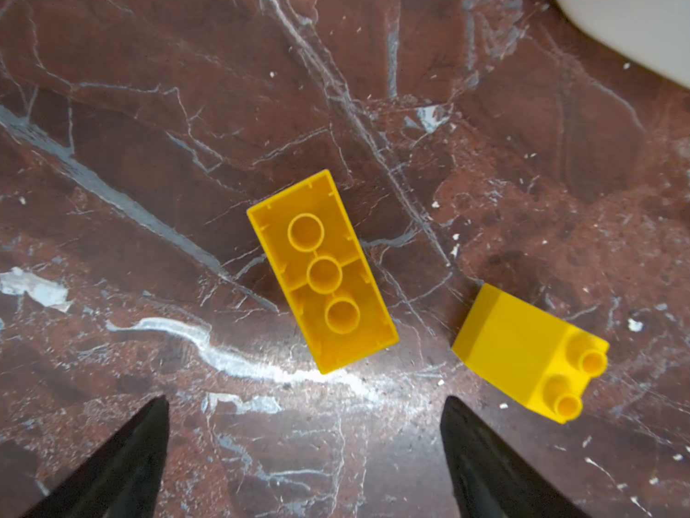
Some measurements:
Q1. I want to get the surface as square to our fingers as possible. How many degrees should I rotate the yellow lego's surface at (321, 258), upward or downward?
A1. Turn it 17° downward

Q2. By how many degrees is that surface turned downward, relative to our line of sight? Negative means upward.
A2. 13

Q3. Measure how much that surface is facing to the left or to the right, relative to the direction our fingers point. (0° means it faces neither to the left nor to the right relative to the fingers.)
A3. 3° to the left

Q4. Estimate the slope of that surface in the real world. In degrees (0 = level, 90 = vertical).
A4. 2°

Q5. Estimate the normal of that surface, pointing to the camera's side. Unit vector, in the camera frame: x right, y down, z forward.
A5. x=0.10, y=0.22, z=-0.97

